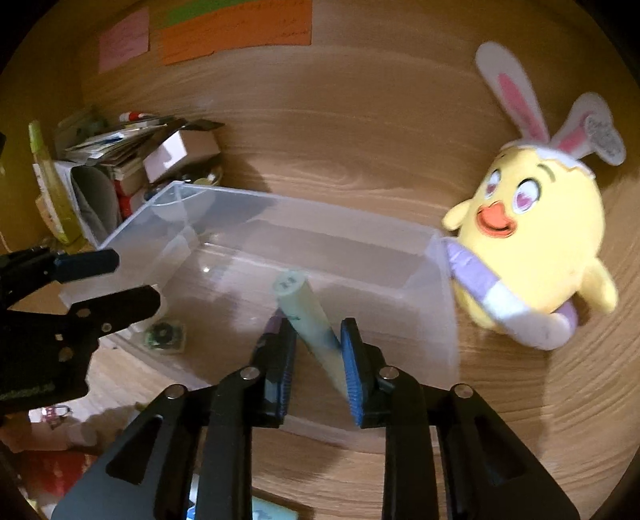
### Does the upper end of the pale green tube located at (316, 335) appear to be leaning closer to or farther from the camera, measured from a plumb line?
Farther.

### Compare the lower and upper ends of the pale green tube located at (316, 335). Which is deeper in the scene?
Lower.

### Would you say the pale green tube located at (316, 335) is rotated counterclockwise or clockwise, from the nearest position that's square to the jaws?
CCW.

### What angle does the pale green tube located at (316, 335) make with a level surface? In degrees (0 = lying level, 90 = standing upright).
60 degrees.

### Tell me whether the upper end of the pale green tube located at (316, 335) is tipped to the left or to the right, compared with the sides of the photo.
Left.

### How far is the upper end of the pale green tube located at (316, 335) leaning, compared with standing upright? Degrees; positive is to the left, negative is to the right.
28

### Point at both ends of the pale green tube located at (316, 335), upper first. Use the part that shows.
(282, 273) and (352, 396)

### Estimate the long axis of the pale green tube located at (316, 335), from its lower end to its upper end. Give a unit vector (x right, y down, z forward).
[-0.36, -0.83, -0.43]

